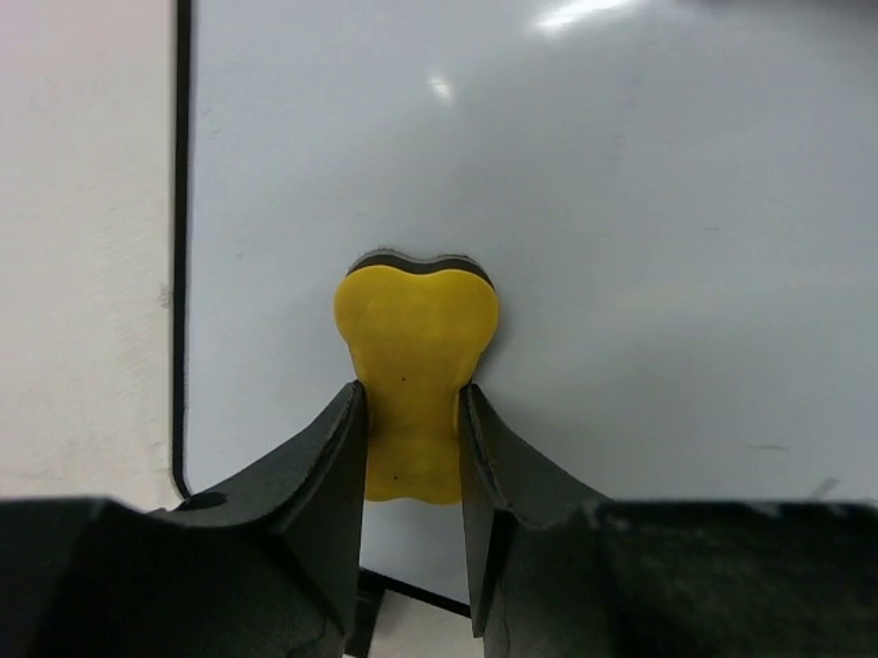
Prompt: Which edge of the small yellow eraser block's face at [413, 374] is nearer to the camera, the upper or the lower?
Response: upper

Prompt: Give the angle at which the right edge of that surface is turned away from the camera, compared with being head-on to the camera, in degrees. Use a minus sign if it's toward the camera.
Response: -5

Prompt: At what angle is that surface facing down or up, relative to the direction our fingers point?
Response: up by 27 degrees

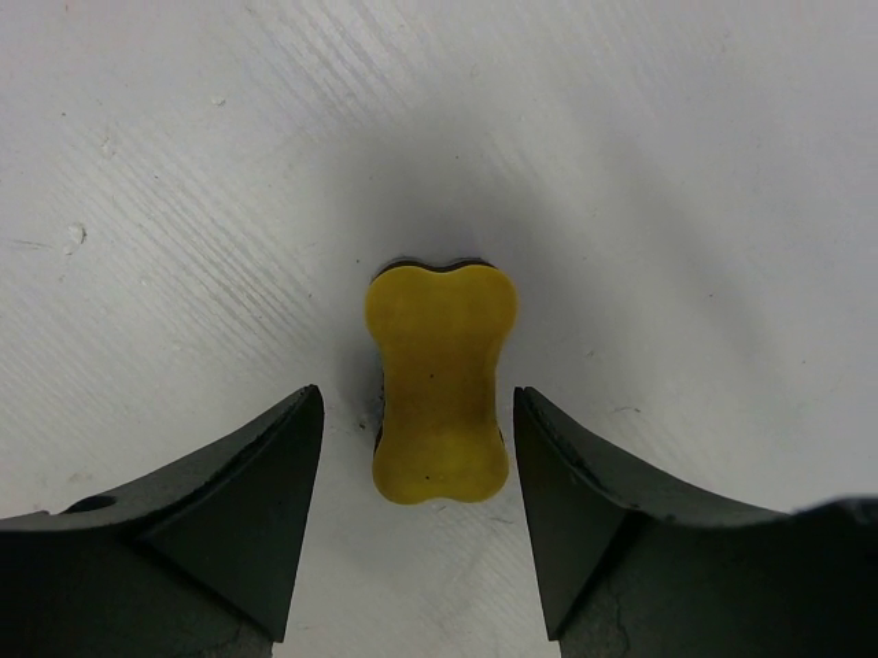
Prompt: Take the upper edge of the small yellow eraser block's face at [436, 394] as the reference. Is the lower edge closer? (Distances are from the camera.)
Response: no

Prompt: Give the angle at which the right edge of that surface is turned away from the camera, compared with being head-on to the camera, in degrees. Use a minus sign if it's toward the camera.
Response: 3

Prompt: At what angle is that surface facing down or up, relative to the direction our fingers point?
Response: up by 32 degrees

